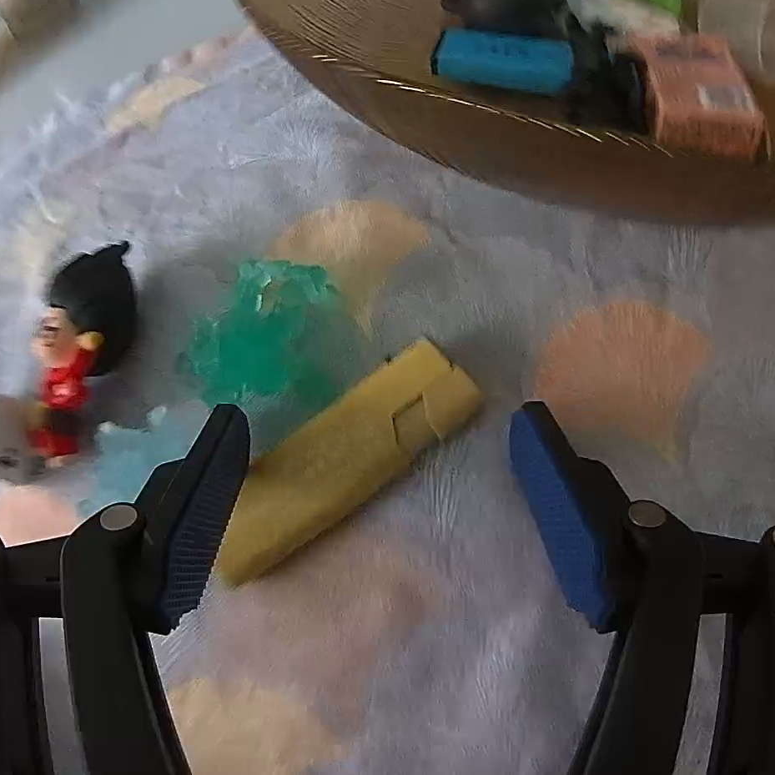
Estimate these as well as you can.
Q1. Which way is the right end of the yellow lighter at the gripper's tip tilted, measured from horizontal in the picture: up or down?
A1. up

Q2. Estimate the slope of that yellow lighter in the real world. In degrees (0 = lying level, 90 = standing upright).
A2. 1 degree

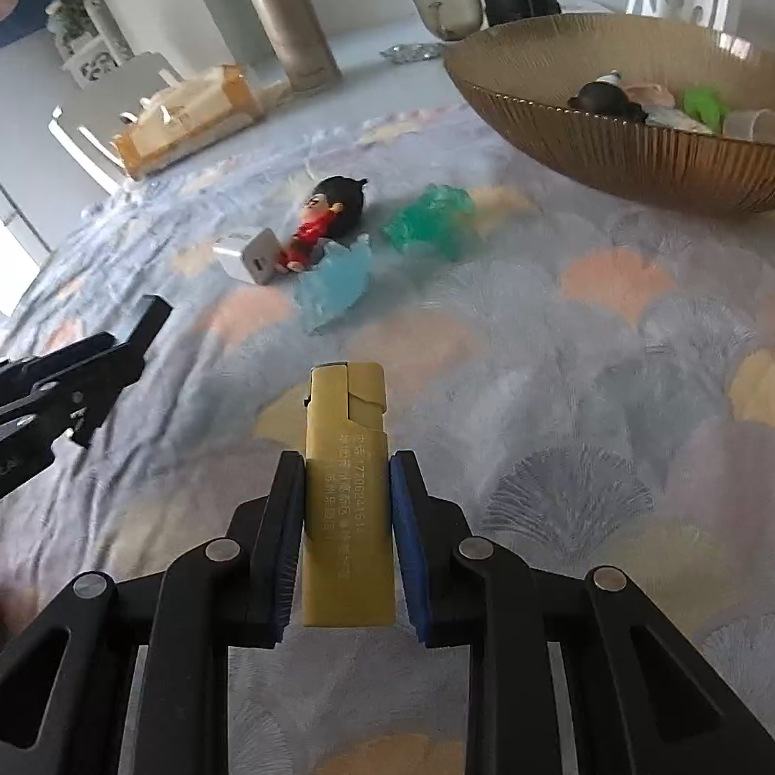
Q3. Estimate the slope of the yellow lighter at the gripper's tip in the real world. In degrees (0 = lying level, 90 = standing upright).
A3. 3 degrees

